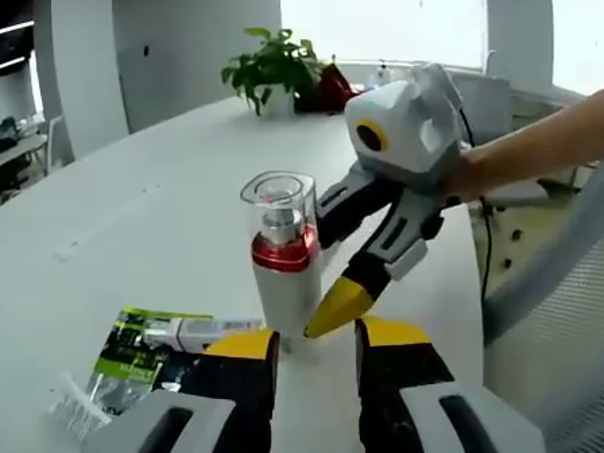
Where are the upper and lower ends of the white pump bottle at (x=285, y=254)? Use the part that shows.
(x=276, y=171) and (x=296, y=337)

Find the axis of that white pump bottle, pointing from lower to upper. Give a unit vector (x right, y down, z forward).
(-0.08, -0.89, -0.44)

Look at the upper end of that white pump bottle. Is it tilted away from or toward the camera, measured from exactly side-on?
Toward the camera.

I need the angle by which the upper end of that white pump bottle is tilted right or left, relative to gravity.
0 deg.

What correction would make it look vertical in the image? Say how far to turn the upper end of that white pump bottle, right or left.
Turn it right by 7 deg.

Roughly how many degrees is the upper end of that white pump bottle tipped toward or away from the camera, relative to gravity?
Away from the camera by 9 deg.

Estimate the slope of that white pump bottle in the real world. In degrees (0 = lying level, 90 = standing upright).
81 deg.

